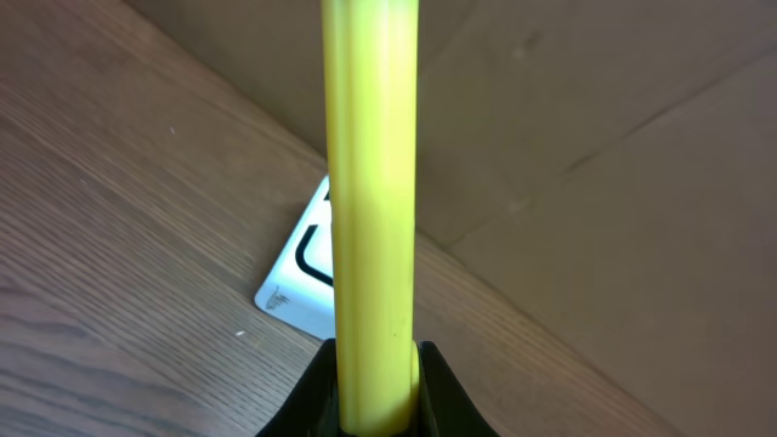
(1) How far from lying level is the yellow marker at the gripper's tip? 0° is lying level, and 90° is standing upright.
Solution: 33 degrees.
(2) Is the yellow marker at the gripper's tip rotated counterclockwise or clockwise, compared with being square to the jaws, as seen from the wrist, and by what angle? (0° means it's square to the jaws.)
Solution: CCW by 1 degree.
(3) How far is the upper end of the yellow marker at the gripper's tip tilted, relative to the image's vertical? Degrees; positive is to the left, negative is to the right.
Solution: 1
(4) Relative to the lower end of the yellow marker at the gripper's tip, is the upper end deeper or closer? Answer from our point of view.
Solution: Closer.
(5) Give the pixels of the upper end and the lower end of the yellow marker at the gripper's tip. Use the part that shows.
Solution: (369, 0) and (379, 435)
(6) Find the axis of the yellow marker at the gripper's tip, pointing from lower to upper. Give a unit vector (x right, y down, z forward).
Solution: [-0.02, -0.98, -0.19]
